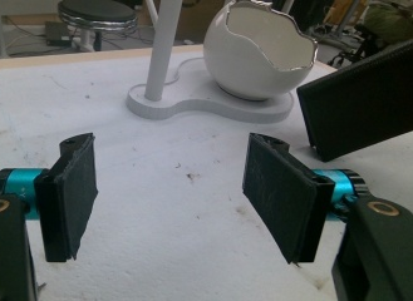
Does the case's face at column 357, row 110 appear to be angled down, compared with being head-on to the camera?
Yep
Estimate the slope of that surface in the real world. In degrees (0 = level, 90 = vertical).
81°
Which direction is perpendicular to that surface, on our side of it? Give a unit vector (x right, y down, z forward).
x=-0.18, y=0.40, z=-0.90
